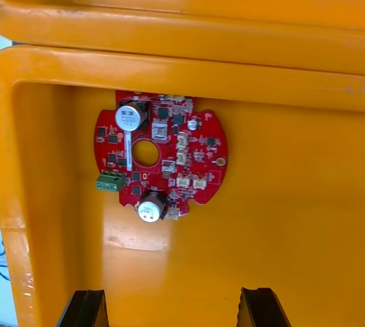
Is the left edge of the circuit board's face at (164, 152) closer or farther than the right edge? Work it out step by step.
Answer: Normal (right, down, forward): (-0.19, 0.35, -0.92)
Result: Farther
